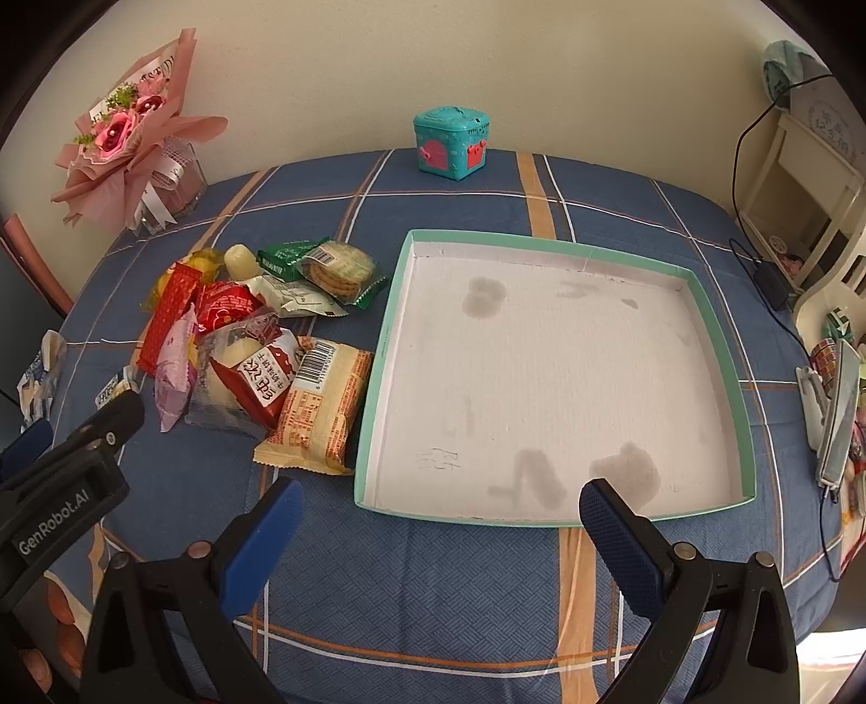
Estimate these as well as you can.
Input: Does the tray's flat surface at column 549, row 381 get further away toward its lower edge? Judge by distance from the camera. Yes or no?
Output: No
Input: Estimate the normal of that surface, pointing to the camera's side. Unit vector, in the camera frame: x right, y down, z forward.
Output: (-0.04, -0.53, -0.85)
